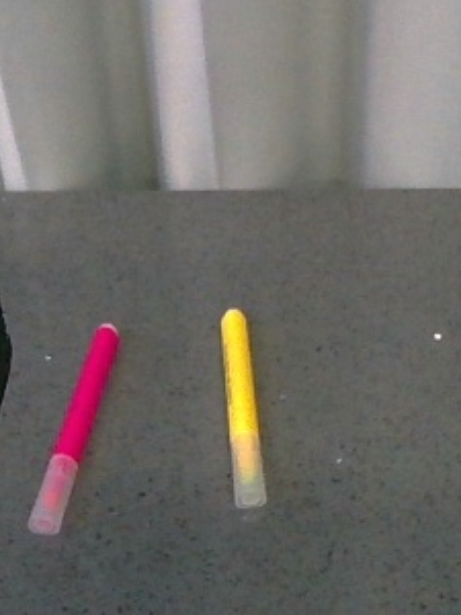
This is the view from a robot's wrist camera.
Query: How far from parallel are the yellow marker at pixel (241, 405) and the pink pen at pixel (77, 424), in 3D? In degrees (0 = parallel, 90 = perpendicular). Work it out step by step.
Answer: Ends: upper (231, 310); lower (252, 507)
Axis, lower to upper (right, down, forward): x=-0.07, y=-0.69, z=0.72
Other ends: upper (110, 324); lower (41, 534)
Other axis, lower to upper: x=0.11, y=-0.69, z=0.72
Result: 11°
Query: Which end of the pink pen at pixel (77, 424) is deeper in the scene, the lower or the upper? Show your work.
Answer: Ends: upper (110, 324); lower (41, 534)
Axis, lower to upper (right, down, forward): x=0.11, y=-0.69, z=0.72
Result: upper
